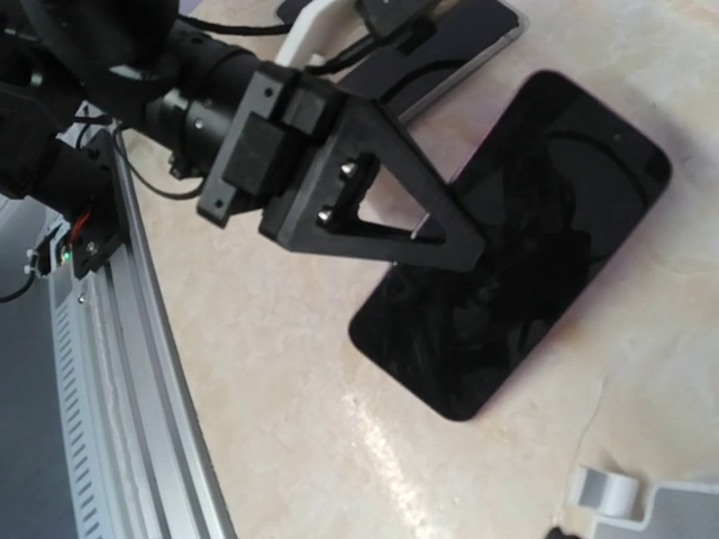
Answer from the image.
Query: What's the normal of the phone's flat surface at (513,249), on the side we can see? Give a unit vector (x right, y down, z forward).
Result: [-0.24, 0.20, -0.95]
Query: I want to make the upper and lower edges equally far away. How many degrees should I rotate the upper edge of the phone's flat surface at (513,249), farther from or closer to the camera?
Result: Turn it farther from the camera by 10 degrees
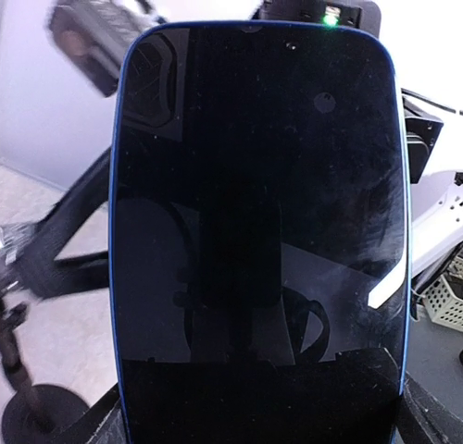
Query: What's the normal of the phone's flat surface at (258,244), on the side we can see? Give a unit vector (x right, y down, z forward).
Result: [-0.04, -0.03, -1.00]
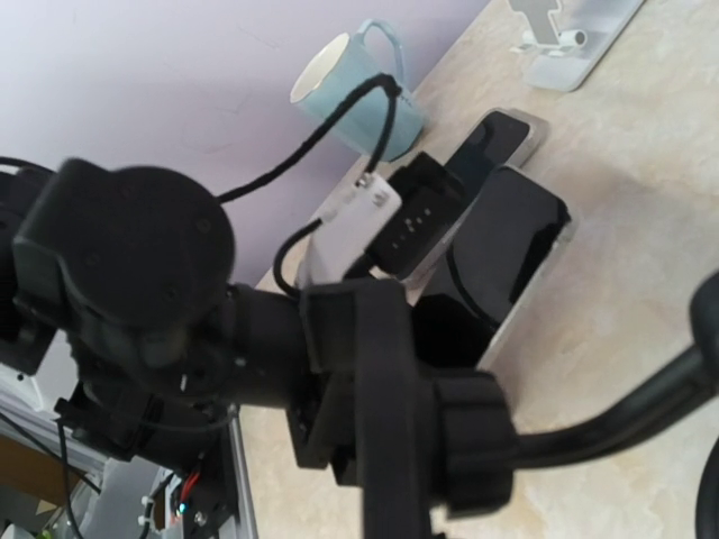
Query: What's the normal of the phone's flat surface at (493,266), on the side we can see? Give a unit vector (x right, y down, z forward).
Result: [-0.84, -0.21, -0.51]
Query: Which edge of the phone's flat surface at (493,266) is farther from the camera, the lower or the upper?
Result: Upper
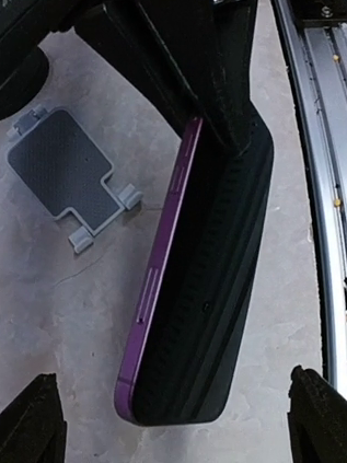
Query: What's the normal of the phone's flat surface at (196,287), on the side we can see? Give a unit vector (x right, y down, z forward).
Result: [0.74, -0.01, -0.67]
